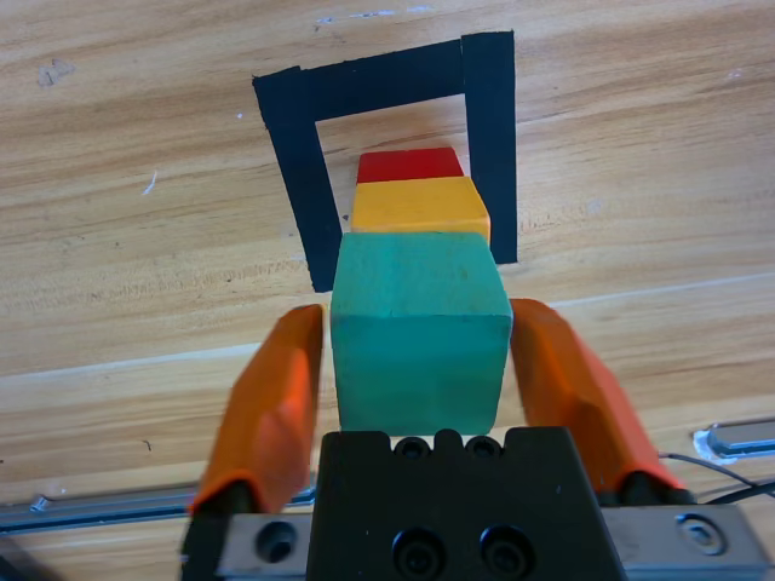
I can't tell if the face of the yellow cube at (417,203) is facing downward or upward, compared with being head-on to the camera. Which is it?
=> up
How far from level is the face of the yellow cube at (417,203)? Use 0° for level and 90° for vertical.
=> 89°
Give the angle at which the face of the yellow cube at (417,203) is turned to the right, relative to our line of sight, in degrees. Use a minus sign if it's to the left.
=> -6
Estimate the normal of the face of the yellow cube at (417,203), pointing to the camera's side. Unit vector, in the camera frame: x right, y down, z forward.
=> [-0.07, -0.84, -0.53]
